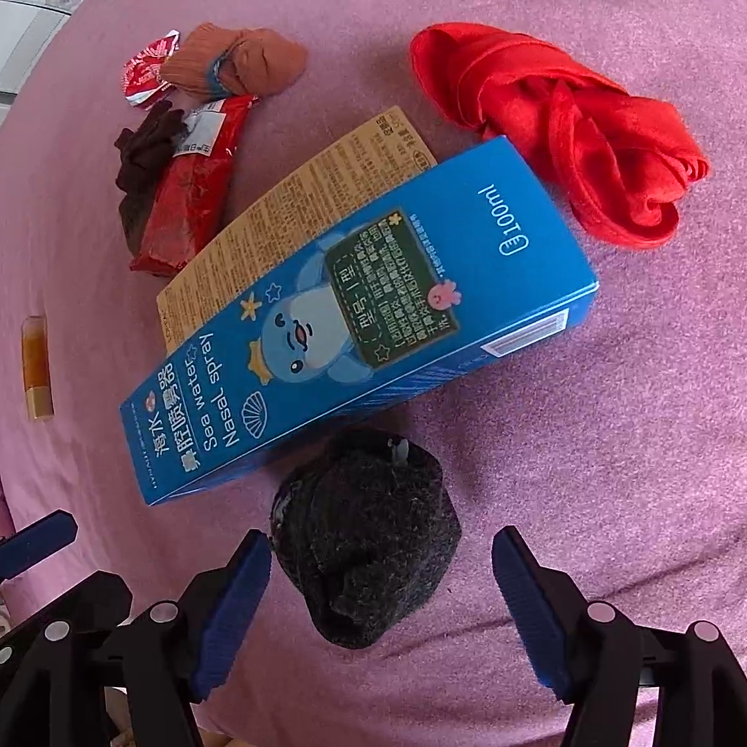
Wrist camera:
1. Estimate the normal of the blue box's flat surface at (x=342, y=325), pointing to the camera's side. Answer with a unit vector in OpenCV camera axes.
(-0.43, -0.03, -0.90)
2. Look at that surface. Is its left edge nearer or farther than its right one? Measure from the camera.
farther
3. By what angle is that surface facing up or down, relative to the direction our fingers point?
up by 8°
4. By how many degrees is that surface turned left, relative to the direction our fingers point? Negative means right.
25
